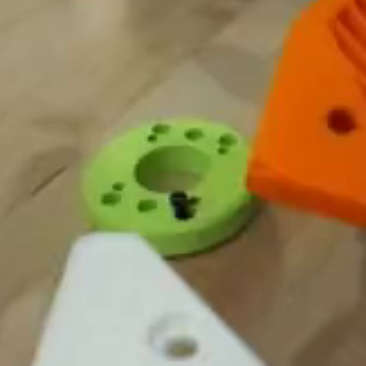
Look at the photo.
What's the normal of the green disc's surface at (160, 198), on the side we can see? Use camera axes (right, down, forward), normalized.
x=-0.11, y=-0.75, z=-0.65
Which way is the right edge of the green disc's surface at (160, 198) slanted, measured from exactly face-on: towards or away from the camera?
towards the camera
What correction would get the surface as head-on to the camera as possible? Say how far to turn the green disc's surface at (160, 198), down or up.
turn it 48° down
